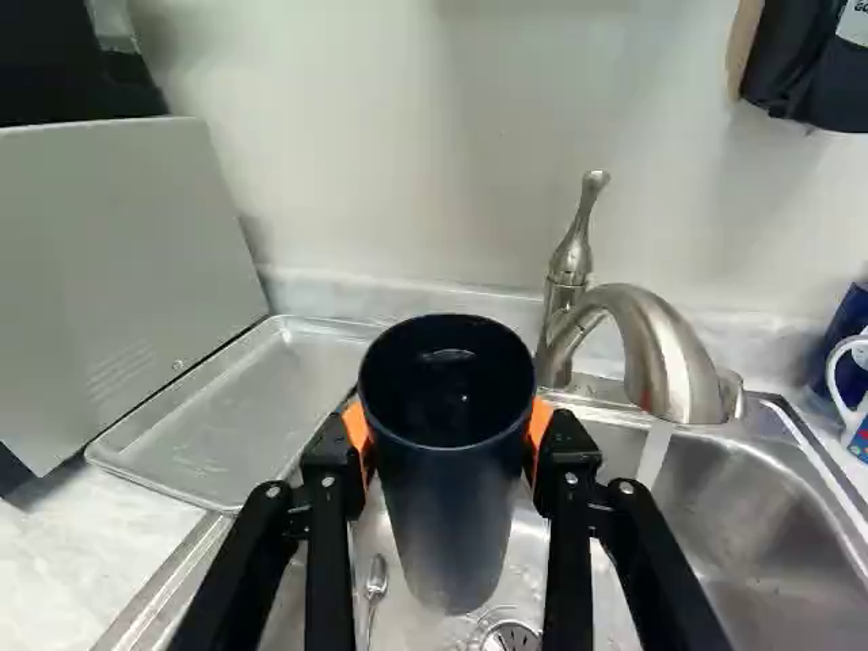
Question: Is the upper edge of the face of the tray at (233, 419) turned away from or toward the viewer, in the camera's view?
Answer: away

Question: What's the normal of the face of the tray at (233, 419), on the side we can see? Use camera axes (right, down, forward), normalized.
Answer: x=-0.05, y=-0.88, z=-0.48

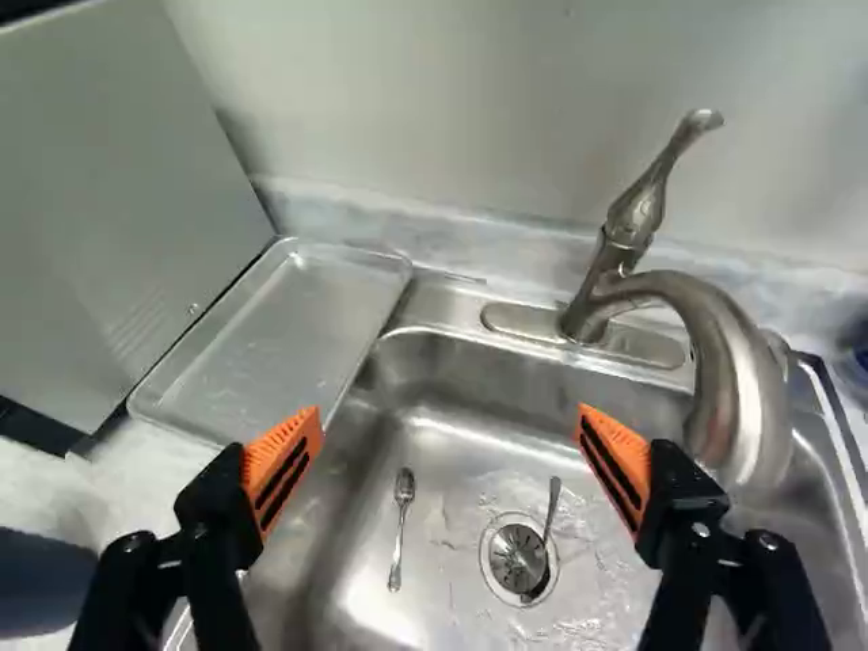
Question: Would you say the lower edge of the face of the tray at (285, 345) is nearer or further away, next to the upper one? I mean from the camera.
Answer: nearer

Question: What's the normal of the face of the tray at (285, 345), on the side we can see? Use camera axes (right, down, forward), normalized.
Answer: x=-0.04, y=-0.62, z=-0.79

